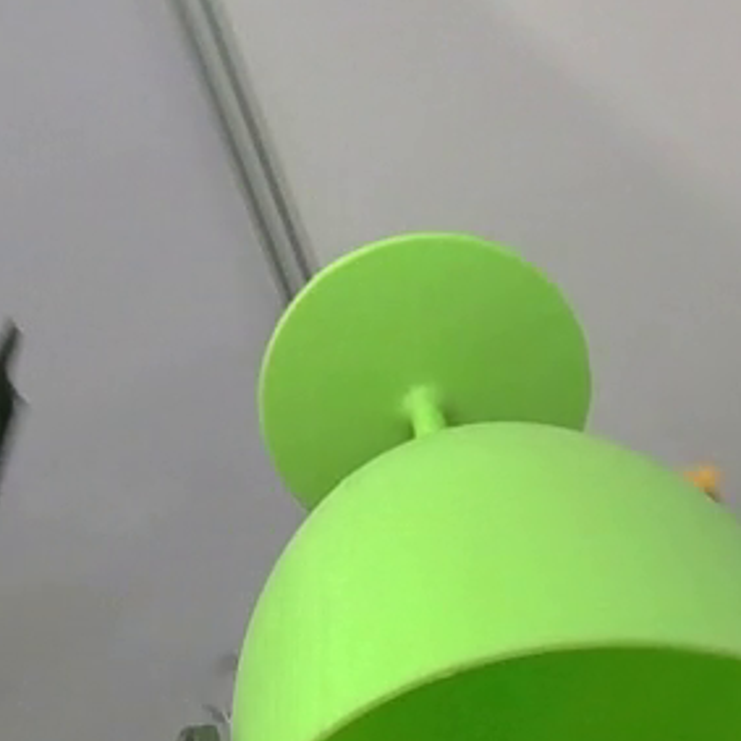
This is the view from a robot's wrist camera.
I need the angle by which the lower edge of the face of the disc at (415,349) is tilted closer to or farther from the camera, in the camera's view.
Farther by 6 degrees.

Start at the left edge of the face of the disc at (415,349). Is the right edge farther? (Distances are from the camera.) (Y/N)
Y

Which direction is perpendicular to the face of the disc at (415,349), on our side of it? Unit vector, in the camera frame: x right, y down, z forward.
x=0.11, y=0.12, z=-0.99

